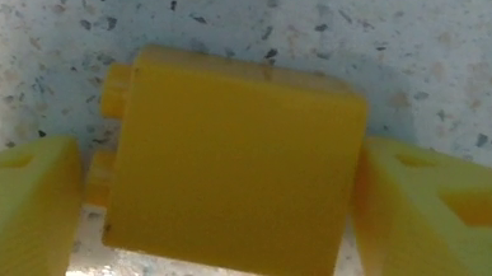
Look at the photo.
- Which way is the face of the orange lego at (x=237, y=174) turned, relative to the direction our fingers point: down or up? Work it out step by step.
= Normal (right, down, forward): x=0.07, y=0.34, z=-0.94
Fingers: x=-0.06, y=-0.70, z=0.71
Result: up
